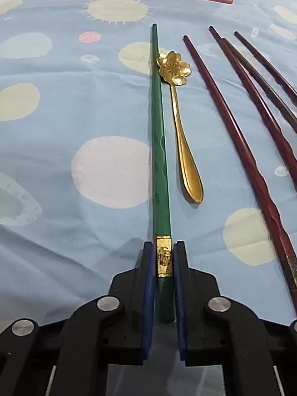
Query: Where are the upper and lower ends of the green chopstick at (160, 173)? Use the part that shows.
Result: (153, 23) and (167, 322)
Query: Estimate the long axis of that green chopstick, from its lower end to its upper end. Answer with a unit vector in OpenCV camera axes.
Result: (-0.02, -0.88, 0.47)
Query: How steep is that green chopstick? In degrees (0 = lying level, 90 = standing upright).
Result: 1°
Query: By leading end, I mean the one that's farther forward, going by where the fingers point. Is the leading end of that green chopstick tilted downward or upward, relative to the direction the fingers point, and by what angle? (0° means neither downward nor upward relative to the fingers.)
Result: 43° up
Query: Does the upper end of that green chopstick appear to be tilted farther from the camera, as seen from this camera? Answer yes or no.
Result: yes
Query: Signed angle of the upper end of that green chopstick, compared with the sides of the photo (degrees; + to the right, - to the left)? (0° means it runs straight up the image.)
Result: -3
